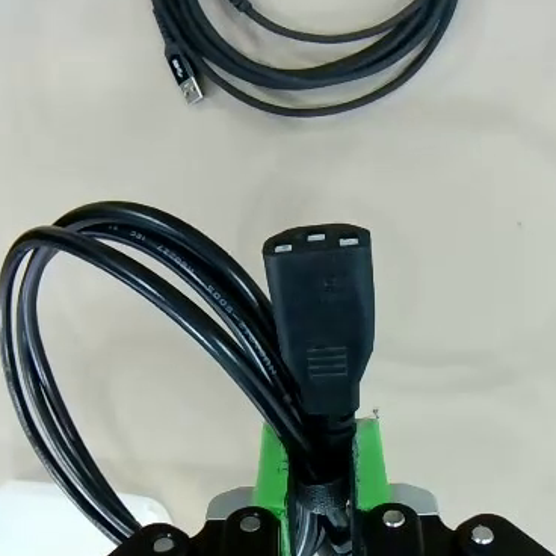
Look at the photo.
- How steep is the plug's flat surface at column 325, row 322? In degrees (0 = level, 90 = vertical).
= 9 deg
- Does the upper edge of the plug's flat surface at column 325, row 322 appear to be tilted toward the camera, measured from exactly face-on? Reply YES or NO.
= YES
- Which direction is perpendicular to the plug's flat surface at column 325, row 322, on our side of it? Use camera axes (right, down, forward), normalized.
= x=-0.08, y=0.39, z=-0.92
